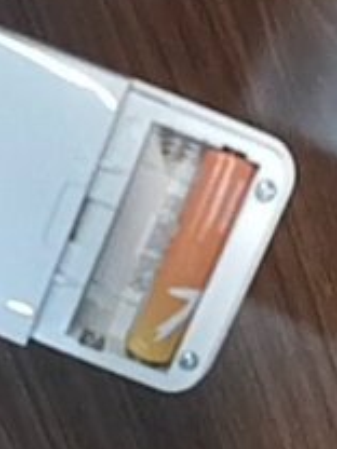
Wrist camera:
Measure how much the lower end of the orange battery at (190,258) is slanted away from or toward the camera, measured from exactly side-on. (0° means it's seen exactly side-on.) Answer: Away by 11°
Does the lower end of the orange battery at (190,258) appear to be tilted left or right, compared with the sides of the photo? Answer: Left
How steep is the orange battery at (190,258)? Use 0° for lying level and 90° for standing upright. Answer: 1°
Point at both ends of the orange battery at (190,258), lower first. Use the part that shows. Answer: (144,362) and (235,154)
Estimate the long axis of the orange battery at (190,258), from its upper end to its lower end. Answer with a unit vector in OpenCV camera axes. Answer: (-0.39, 0.91, 0.16)
